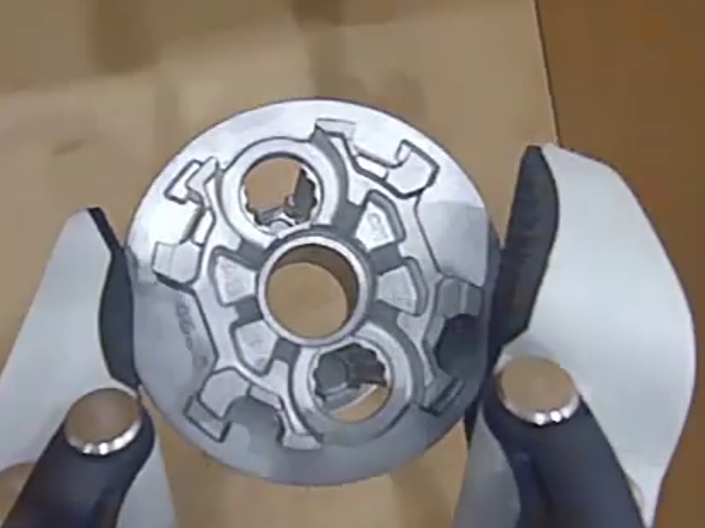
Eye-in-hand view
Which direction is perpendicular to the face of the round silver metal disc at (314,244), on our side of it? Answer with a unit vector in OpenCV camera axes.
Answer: x=0.06, y=-0.05, z=-1.00
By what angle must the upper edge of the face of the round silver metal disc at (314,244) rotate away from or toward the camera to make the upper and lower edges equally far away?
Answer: turn it toward the camera by 4°
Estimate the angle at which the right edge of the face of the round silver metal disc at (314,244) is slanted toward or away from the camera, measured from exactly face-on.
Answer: away by 1°
